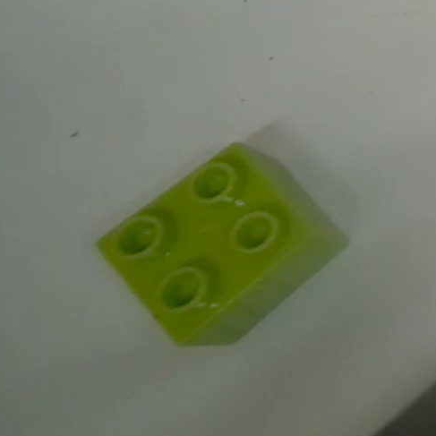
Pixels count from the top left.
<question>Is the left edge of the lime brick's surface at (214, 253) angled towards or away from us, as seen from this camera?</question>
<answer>away</answer>
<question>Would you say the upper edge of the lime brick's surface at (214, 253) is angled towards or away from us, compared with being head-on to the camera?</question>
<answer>away</answer>
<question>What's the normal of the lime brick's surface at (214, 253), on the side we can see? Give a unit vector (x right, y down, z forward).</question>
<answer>(-0.50, -0.20, -0.84)</answer>
